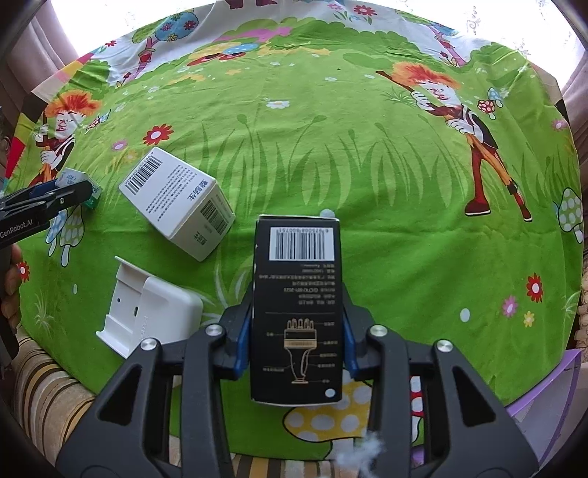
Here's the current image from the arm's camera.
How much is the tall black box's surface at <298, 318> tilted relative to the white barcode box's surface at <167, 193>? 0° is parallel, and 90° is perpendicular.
3 degrees

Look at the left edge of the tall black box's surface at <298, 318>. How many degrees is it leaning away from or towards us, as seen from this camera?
0 degrees

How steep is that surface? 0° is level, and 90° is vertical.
2 degrees

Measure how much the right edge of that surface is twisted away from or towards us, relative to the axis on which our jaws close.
0 degrees

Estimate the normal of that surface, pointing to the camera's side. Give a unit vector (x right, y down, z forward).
[-0.01, -0.31, -0.95]

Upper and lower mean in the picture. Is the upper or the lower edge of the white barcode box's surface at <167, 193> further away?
the upper edge

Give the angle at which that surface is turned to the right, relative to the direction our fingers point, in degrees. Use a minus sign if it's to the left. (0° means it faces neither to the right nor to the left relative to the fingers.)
-3

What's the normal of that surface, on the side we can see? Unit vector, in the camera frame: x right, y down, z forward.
[-0.06, -0.34, -0.94]

